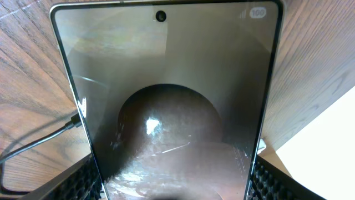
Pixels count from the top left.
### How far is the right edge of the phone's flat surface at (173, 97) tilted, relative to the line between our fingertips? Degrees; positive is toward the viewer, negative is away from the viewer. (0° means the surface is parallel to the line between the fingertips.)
1

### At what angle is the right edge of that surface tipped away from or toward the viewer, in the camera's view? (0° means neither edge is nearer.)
toward by 3 deg

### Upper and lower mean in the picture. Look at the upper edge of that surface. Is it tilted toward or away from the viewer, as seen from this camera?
toward

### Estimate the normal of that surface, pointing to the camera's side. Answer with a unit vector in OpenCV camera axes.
[-0.03, 0.33, -0.94]

